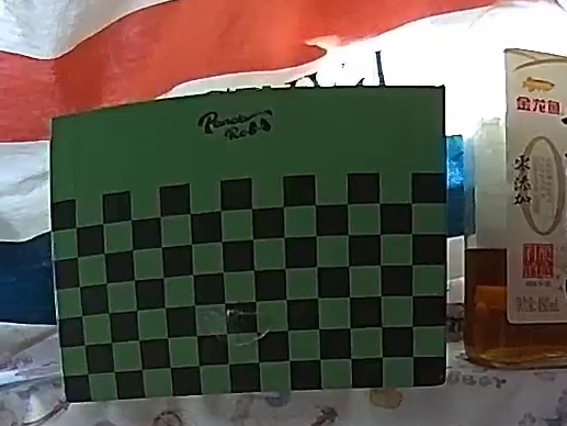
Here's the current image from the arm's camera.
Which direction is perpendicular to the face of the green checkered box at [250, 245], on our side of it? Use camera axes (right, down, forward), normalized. (-0.09, -0.03, -1.00)
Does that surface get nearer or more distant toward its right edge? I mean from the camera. Nearer.
